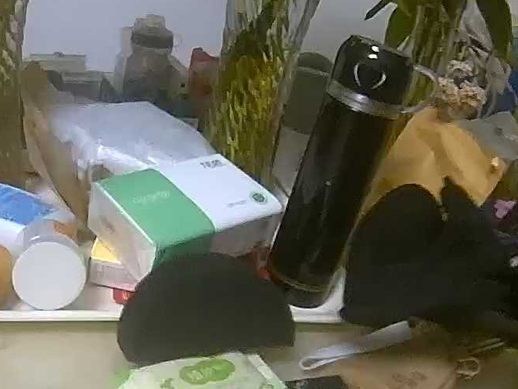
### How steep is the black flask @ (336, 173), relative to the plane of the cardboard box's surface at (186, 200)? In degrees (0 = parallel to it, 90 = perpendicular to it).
79°.

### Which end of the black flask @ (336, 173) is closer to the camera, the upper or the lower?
The upper end.

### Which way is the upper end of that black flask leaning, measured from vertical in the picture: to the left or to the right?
To the right.

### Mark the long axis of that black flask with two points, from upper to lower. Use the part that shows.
(381, 44) and (286, 301)

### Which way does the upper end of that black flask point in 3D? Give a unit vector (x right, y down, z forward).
x=0.29, y=-0.87, z=-0.39

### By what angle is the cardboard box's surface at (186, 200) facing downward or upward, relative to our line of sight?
Upward by 53°.

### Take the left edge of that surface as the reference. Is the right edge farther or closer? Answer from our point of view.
Farther.

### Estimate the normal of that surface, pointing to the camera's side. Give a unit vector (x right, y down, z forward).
x=0.28, y=-0.79, z=-0.55

